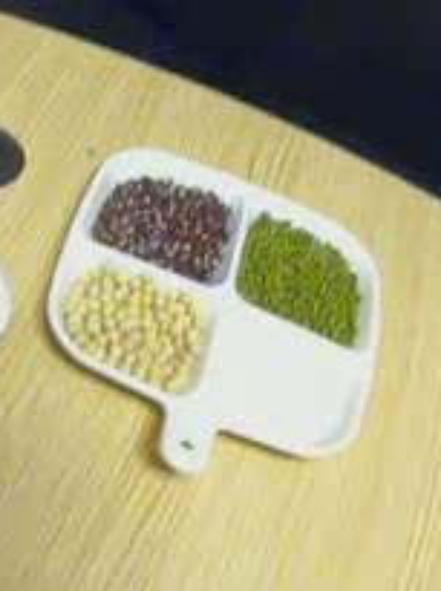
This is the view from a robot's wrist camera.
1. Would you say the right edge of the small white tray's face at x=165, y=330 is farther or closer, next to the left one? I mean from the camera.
Farther.
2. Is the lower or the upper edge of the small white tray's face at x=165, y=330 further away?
Upper.
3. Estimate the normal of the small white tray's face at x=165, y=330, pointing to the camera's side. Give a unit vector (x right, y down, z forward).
(0.34, -0.60, -0.72)
